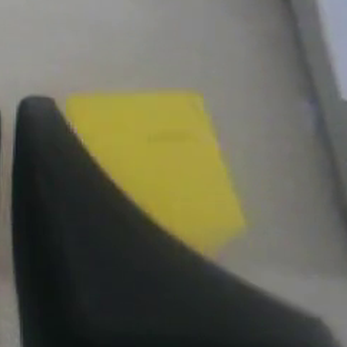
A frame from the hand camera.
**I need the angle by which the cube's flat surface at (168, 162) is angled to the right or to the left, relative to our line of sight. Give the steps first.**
Normal (right, down, forward): x=0.34, y=-0.42, z=-0.84
Result: to the right by 22°

